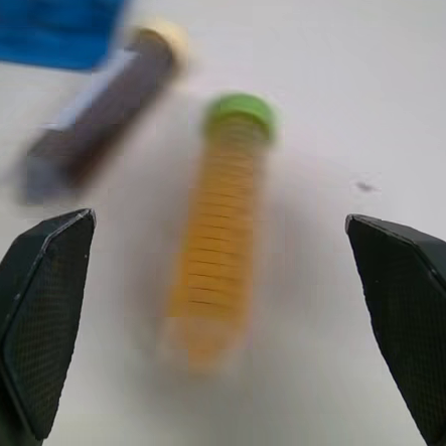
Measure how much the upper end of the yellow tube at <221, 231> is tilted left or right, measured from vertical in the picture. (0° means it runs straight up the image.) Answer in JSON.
{"direction": "right", "degrees": 7}
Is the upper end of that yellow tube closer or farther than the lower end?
farther
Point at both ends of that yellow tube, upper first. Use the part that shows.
<238, 93> and <204, 373>
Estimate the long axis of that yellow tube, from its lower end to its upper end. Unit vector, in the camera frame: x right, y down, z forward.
(0.10, -0.84, 0.53)
